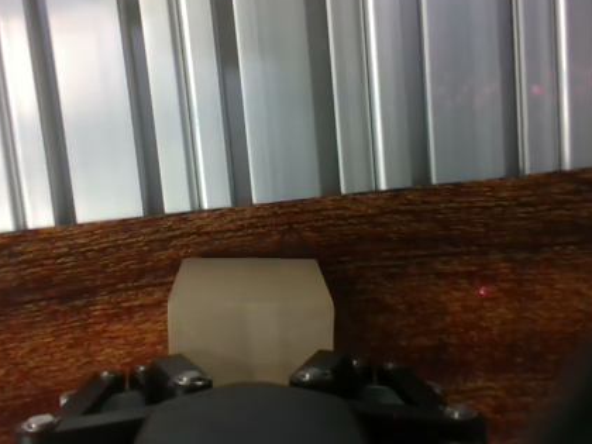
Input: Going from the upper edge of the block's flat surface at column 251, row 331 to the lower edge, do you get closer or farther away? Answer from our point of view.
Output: Farther away
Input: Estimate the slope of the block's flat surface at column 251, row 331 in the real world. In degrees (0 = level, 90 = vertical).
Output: 5 degrees
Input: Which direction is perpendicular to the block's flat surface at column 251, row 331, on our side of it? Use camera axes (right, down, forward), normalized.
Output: [0.01, 0.08, -1.00]
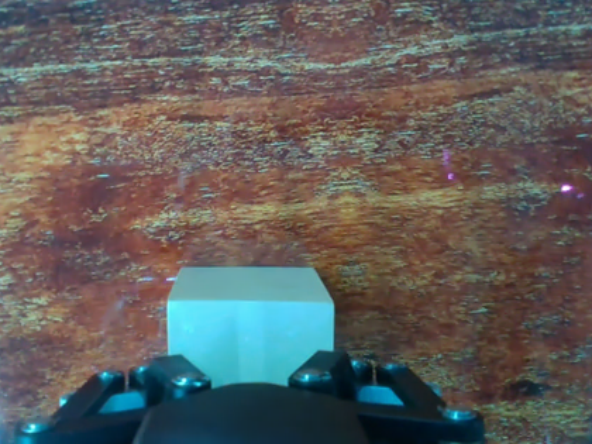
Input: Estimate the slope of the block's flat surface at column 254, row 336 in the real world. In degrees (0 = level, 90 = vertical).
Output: 8 degrees
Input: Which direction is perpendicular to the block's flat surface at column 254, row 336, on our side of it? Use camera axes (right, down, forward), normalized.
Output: [0.10, 0.01, -1.00]
